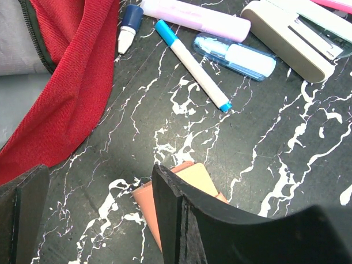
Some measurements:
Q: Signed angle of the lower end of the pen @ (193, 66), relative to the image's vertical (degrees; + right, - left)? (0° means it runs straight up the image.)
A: 39
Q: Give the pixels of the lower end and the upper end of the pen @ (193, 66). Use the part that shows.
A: (228, 110) and (157, 22)
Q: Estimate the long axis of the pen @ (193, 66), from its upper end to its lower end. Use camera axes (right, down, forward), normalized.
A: [0.59, 0.81, -0.03]
